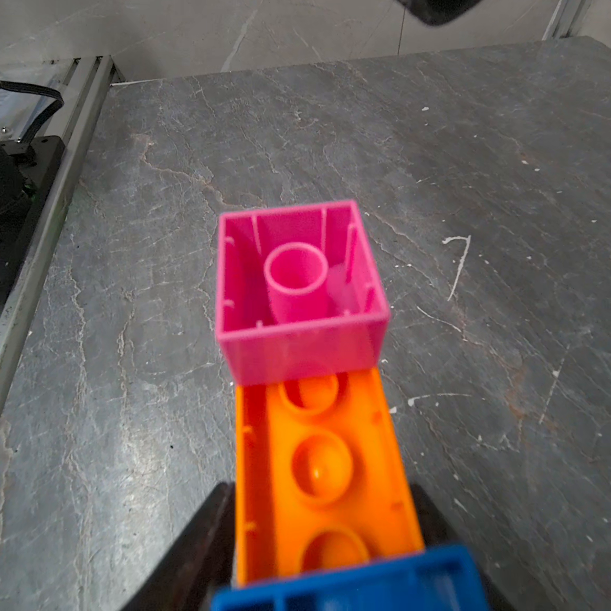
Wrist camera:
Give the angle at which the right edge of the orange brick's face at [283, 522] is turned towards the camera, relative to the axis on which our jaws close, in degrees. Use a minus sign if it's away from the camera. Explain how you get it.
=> Normal (right, down, forward): x=-0.03, y=-0.55, z=-0.84
Line between the fingertips: x=1.00, y=0.01, z=-0.06
Result: -1
